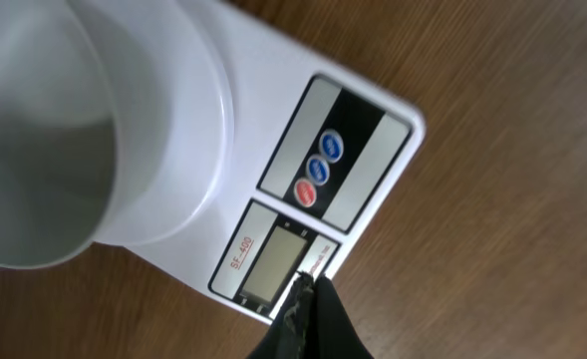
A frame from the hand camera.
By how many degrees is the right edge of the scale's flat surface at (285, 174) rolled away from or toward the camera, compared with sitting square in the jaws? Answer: 5 deg toward
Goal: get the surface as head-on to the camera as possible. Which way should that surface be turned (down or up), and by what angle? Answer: Turn it 17 deg up
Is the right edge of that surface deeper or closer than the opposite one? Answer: Closer
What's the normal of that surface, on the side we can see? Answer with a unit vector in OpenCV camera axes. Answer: (-0.16, 0.30, -0.94)
